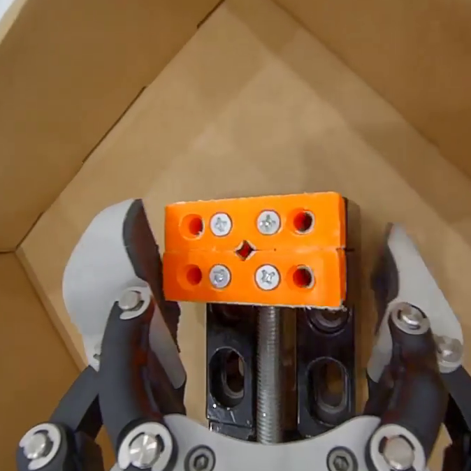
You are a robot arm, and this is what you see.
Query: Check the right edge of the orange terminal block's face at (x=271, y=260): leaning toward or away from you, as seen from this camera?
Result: toward
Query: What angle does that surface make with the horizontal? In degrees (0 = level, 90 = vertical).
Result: 1 deg
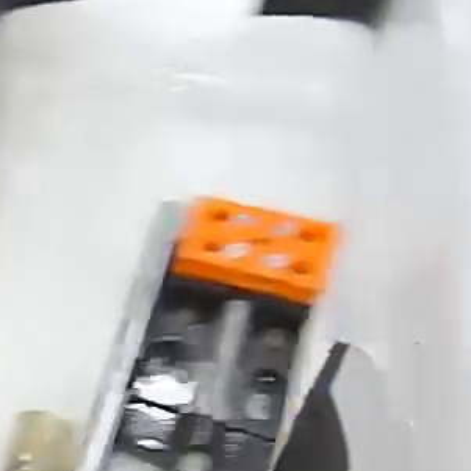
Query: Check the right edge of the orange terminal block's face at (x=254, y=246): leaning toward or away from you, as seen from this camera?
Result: away
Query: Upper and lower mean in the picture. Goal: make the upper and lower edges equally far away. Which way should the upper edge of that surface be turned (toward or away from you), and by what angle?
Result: turn it 29 deg toward me
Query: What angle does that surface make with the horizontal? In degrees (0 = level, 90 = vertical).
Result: 3 deg
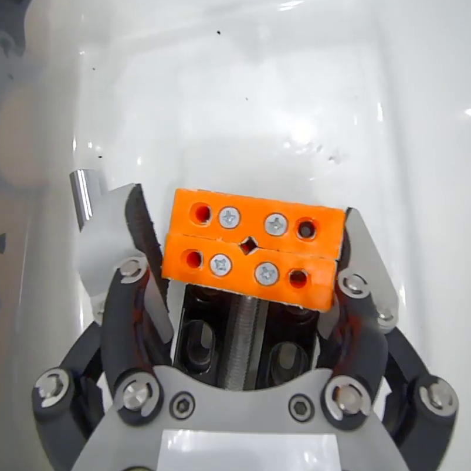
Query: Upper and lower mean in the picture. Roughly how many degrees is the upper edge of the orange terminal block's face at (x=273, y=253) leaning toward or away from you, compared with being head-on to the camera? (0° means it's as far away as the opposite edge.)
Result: 4 deg toward
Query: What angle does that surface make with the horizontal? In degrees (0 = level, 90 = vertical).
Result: 1 deg
